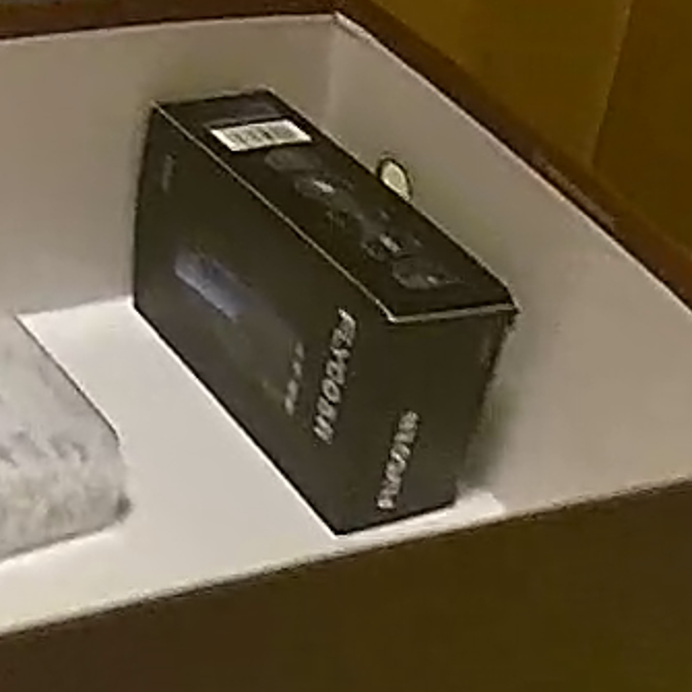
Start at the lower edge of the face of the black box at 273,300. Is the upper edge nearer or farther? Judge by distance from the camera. Nearer
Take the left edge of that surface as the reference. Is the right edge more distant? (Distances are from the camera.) No
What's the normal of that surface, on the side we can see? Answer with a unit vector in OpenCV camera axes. (-0.81, 0.19, -0.56)
